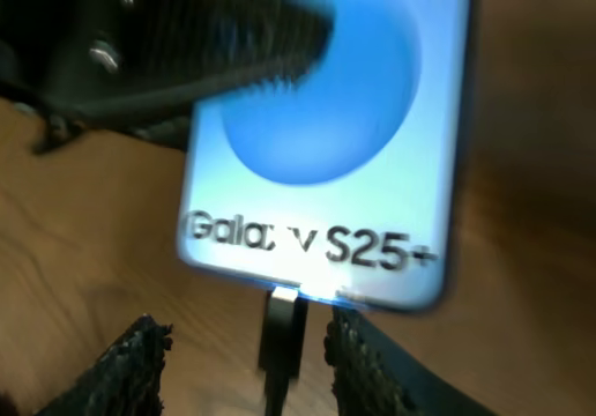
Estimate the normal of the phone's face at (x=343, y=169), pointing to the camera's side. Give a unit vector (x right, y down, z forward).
(-0.34, -0.13, -0.93)
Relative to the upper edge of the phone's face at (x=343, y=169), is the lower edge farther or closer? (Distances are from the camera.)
Closer.
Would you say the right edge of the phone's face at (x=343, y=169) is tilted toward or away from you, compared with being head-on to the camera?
Toward.
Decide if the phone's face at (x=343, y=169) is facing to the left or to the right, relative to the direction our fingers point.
Left.
